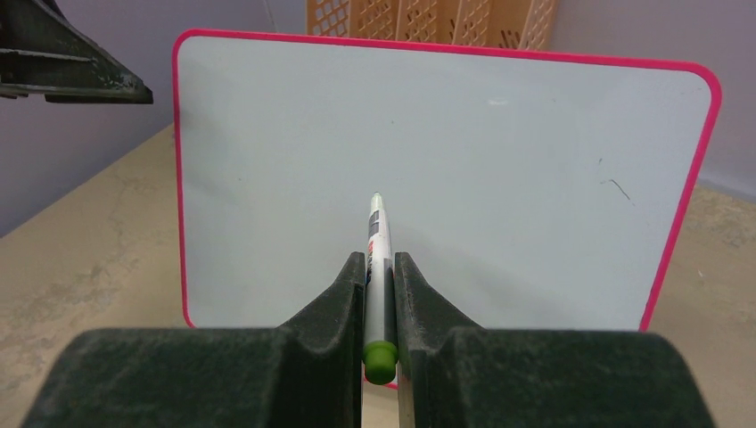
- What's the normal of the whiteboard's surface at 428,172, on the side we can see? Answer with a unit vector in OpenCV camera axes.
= [-0.22, 0.22, -0.95]
